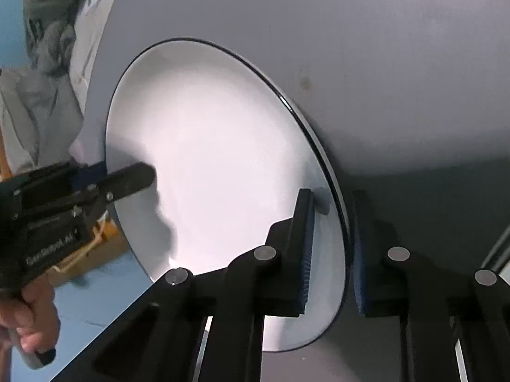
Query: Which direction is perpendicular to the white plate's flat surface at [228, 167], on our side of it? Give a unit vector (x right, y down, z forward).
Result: x=-0.52, y=0.37, z=-0.77
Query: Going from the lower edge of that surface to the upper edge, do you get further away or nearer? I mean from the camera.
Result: nearer
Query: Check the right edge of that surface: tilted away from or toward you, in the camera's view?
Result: toward
